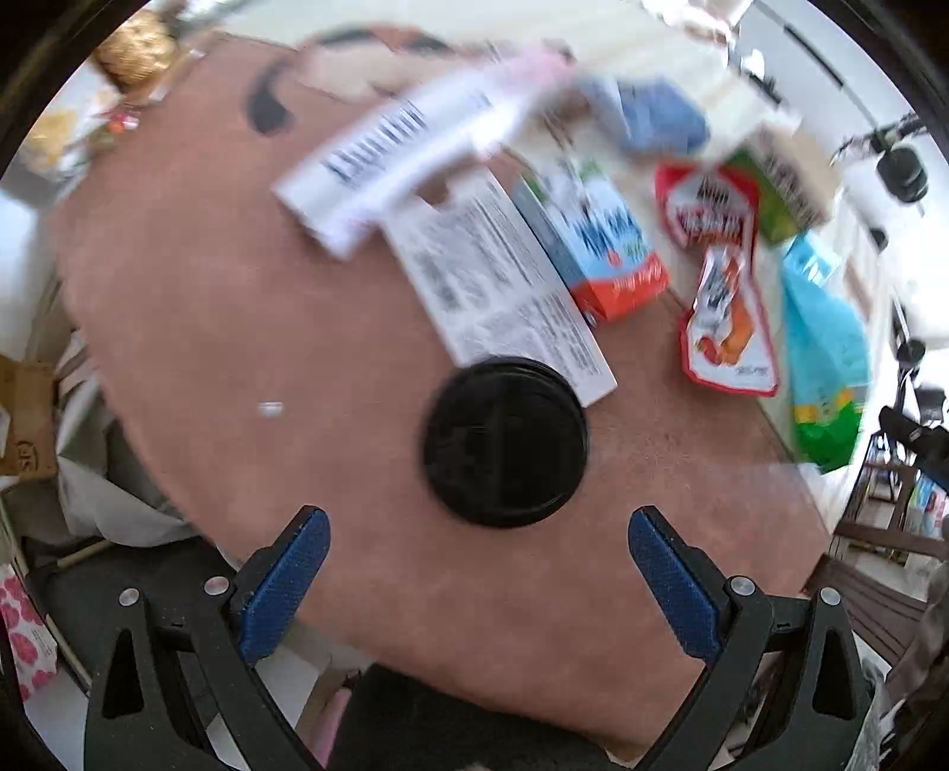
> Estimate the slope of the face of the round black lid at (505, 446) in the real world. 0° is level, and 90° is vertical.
2°
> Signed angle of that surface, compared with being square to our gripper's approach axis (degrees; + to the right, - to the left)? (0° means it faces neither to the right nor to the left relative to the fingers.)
4
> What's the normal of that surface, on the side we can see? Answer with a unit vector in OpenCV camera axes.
x=0.07, y=-0.04, z=-1.00
